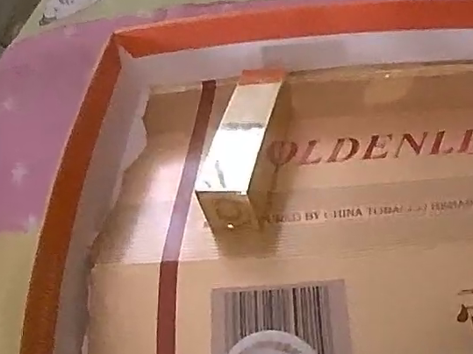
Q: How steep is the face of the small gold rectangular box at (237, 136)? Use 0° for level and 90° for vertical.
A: 3°
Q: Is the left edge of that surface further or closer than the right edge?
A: further
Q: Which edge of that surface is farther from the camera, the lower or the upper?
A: upper
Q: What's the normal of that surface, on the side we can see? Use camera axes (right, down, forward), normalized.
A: (-0.25, -0.67, -0.70)
